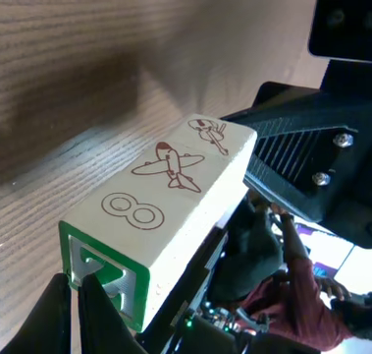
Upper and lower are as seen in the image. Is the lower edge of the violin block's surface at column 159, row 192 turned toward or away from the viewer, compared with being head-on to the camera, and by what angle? 47 degrees toward the viewer.
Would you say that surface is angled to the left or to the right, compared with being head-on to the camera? To the right.
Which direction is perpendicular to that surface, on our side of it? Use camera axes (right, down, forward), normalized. [0.25, -0.75, -0.62]
